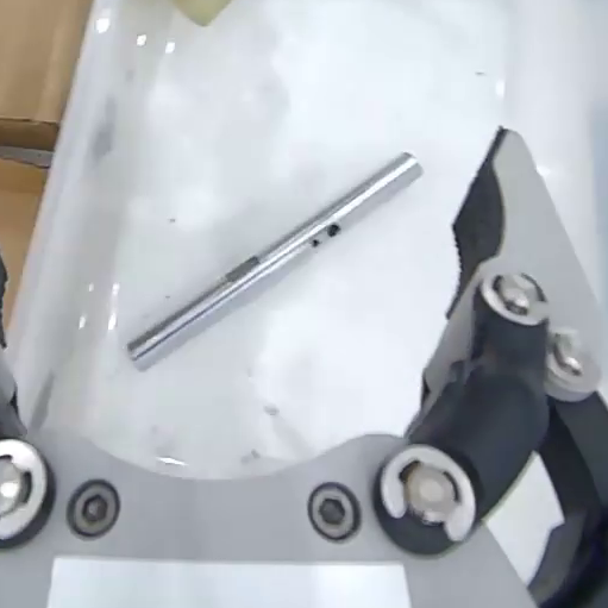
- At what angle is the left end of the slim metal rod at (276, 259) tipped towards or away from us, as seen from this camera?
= 8 degrees towards
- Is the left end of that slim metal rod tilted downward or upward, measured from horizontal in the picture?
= Down
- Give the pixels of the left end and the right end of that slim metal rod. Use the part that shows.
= (131, 359) and (417, 159)
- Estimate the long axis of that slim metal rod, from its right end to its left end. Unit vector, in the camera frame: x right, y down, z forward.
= x=-0.81, y=0.57, z=-0.12
